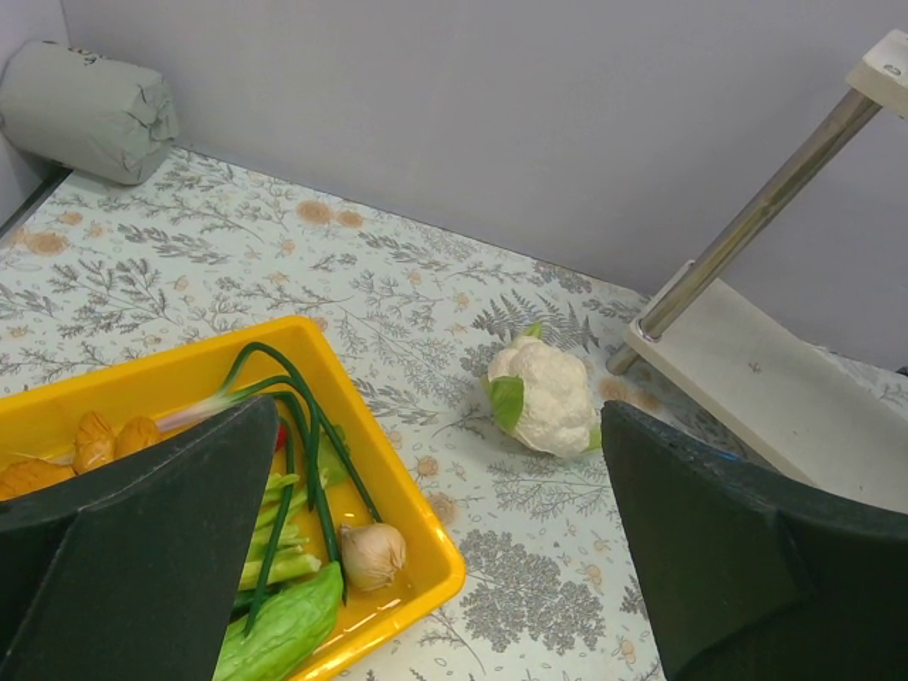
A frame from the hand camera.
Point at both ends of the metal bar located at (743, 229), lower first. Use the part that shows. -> (644, 333) and (869, 98)
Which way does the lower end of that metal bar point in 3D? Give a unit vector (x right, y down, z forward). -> [-0.32, 0.59, 0.74]
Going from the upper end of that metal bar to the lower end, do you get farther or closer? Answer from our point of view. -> Farther
